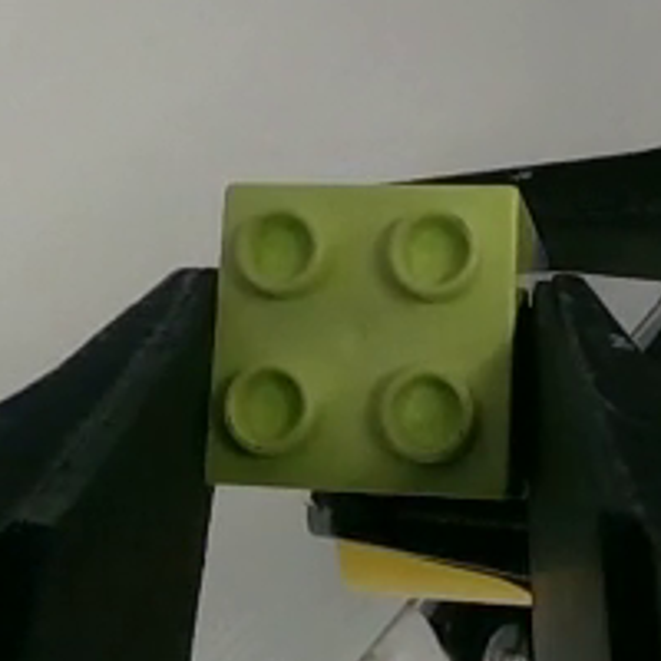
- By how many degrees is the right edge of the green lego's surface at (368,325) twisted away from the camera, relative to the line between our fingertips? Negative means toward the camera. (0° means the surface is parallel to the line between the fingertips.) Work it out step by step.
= Normal (right, down, forward): (-0.16, -0.09, -0.98)
Line between the fingertips: (1.00, 0.01, -0.06)
Result: -6
